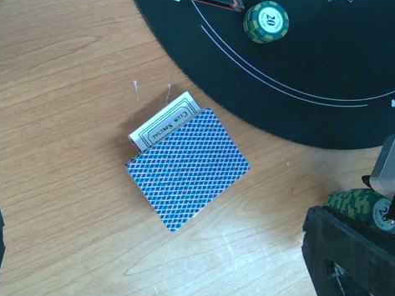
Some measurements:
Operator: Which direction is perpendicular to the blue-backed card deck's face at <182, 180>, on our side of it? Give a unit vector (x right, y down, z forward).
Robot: (0.32, -0.01, -0.95)
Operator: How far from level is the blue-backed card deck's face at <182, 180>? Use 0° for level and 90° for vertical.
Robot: 2 deg
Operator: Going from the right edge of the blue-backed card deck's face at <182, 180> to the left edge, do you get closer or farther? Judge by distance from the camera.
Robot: closer
